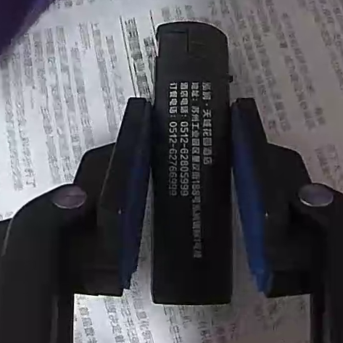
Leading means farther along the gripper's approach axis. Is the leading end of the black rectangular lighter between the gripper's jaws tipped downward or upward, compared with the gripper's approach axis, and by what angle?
upward by 47 degrees
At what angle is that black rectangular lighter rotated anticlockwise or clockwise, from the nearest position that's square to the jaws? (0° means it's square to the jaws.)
anticlockwise by 1 degree
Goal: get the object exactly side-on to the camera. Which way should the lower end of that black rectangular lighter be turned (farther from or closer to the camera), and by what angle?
turn it farther from the camera by 7 degrees
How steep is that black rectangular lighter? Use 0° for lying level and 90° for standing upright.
2 degrees
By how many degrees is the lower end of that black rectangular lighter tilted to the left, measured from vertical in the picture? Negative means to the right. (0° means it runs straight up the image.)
-1
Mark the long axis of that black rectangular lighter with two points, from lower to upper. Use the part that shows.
(193, 306) and (188, 21)
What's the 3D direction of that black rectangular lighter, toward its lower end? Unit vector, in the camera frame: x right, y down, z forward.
[0.01, 1.00, -0.09]
